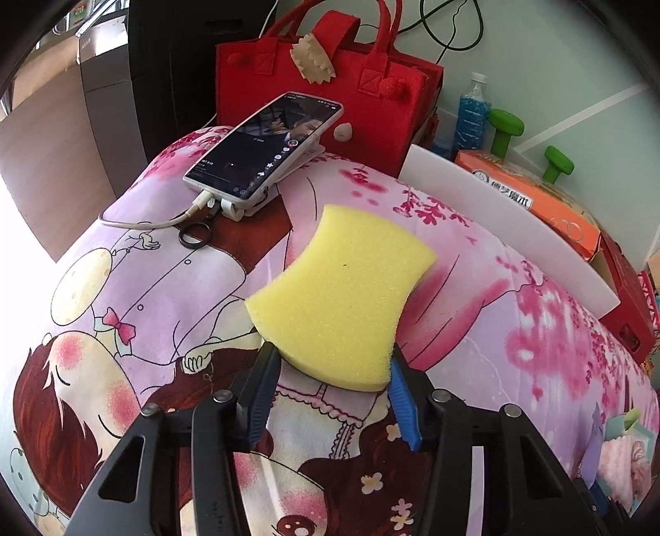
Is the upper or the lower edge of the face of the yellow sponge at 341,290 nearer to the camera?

The lower edge.

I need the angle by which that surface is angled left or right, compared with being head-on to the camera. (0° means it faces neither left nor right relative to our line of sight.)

Right by 10°.

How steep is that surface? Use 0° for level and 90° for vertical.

5°.

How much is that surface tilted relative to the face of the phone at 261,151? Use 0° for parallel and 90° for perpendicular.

9°.

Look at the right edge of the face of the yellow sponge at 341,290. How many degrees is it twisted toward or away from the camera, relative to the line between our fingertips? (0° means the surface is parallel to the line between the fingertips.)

Away from the camera by 5°.

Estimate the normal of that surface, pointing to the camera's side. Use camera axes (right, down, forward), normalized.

(0.11, -0.53, -0.84)

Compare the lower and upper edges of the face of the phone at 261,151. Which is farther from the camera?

The upper edge.

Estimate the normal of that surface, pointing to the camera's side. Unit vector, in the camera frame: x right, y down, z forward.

(0.07, -0.40, -0.91)

